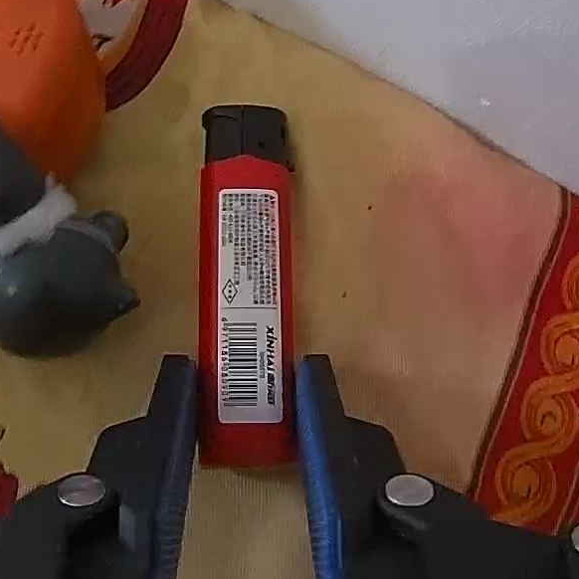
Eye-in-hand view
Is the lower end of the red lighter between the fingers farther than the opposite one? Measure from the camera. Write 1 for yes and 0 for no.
0
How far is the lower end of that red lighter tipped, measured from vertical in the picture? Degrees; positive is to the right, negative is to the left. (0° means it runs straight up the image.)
0
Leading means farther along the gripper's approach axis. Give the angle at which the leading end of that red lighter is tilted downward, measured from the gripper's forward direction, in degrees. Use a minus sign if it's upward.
-56
